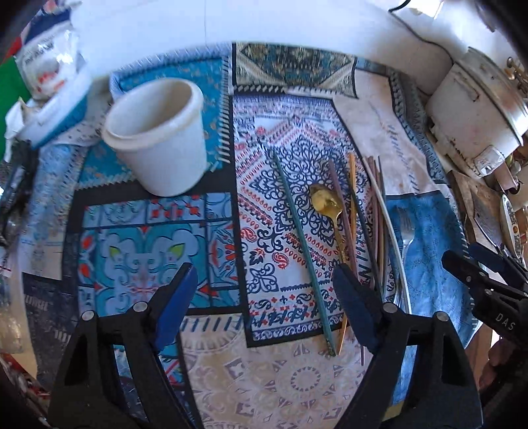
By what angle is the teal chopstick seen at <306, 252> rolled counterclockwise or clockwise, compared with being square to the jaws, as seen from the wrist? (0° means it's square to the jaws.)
counterclockwise by 17°
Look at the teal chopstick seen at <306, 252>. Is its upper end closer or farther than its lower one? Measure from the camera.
farther
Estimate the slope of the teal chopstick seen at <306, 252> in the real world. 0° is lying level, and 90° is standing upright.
1°
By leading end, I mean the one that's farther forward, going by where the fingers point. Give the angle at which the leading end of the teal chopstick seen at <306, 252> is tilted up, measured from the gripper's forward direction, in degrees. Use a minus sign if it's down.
52
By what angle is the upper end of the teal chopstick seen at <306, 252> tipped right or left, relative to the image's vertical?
left by 16°
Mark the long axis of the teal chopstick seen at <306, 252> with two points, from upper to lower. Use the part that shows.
<273, 148> and <333, 356>
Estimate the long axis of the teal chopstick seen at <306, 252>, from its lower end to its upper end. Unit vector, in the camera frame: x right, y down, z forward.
x=-0.23, y=-0.90, z=0.36
